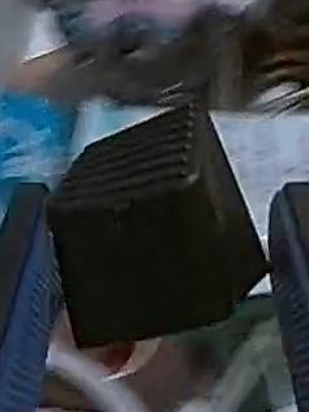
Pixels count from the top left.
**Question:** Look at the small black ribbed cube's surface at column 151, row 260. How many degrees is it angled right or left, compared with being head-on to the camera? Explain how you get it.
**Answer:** Normal (right, down, forward): [-0.06, 0.34, -0.94]
Result: Left by 4 deg.

